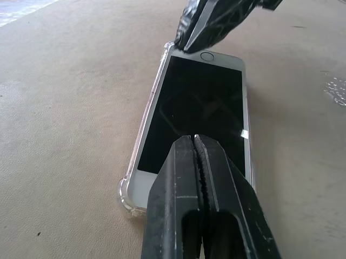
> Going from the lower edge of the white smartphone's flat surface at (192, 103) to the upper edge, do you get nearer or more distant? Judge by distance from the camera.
More distant.
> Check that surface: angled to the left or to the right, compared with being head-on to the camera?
Right.
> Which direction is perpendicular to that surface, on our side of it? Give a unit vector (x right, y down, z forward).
[0.19, -0.55, -0.81]
